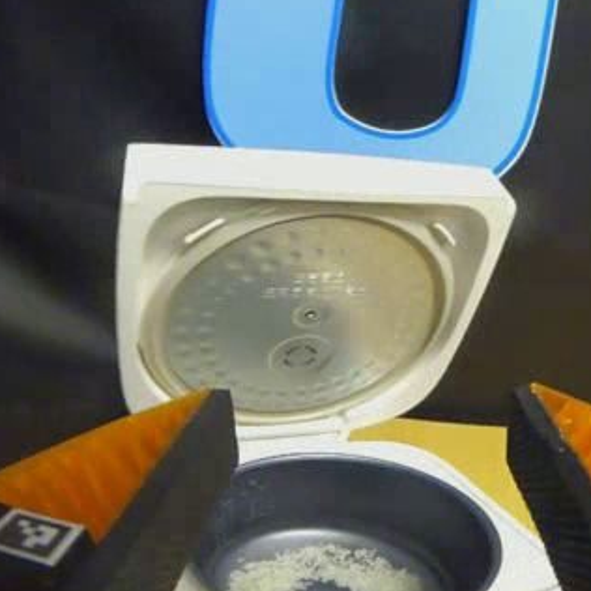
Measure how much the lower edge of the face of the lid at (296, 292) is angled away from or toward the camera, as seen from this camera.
42° away from the camera.
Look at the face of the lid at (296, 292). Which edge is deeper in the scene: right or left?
The right edge.
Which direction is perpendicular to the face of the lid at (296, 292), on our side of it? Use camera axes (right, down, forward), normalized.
x=0.27, y=0.65, z=-0.71
